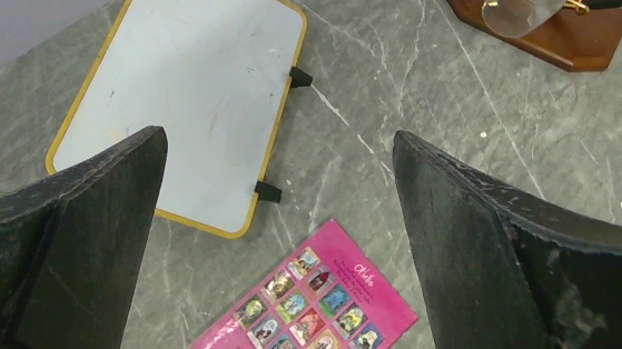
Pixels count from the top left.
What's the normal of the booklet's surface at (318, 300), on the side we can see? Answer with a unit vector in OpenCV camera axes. [0.00, -0.24, -0.97]
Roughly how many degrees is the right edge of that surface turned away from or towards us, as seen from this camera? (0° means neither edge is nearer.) Away by 1 degree
